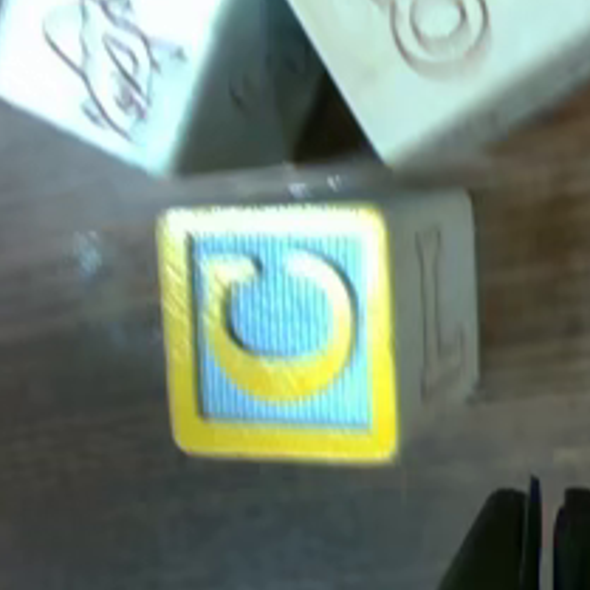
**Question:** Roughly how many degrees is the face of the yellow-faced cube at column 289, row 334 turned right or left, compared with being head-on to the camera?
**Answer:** left by 29 degrees

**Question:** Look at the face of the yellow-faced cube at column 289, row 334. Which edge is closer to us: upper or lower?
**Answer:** the upper edge

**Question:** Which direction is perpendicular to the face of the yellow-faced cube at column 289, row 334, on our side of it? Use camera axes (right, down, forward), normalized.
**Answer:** [-0.47, 0.21, -0.86]

